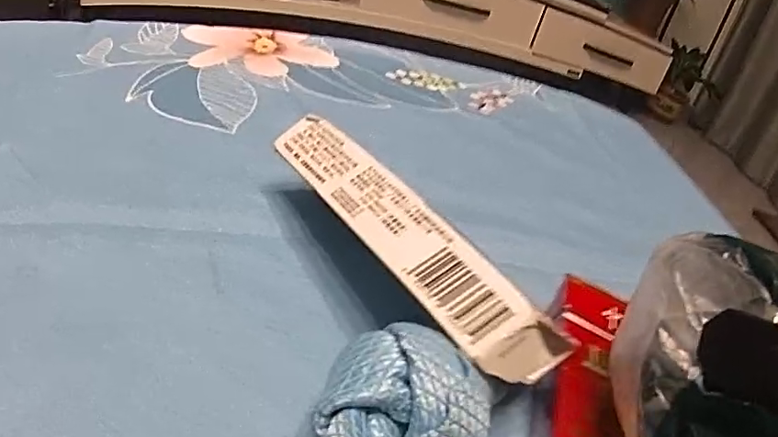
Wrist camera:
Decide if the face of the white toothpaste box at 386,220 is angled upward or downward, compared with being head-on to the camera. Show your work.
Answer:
Normal (right, down, forward): [-0.22, -0.68, -0.70]
Result: upward
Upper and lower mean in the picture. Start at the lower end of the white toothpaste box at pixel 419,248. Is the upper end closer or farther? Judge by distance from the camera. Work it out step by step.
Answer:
Ends: upper 289,124; lower 544,379
Axis, lower to upper (right, down, forward): [-0.54, -0.53, 0.66]
Result: farther
